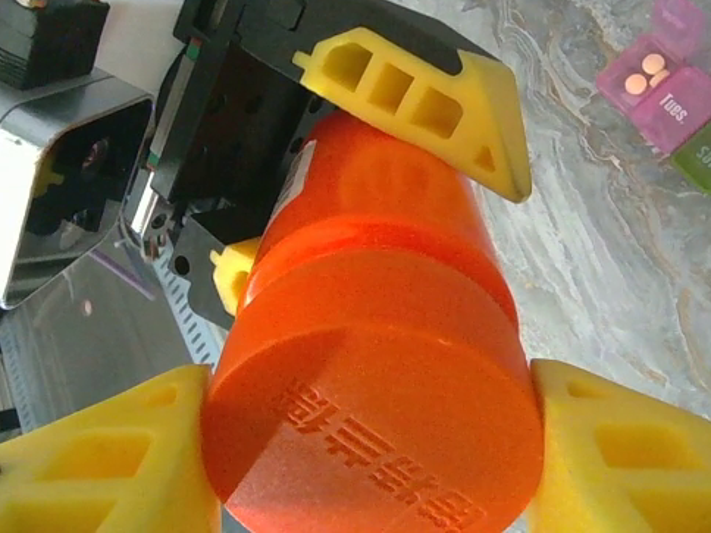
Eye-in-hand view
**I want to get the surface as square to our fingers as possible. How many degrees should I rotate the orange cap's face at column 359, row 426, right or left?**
turn it 3 degrees right

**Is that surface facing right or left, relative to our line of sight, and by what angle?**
4 degrees left

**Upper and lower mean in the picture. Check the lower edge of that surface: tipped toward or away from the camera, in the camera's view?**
away

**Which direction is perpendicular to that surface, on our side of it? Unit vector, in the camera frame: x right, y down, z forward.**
(-0.06, 0.50, -0.86)

